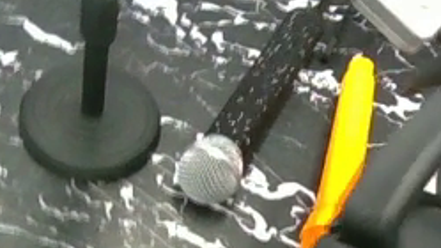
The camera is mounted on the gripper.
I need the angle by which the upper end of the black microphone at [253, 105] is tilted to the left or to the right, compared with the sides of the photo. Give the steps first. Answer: Ends: upper [314, 6]; lower [193, 202]
Result: to the right by 32°
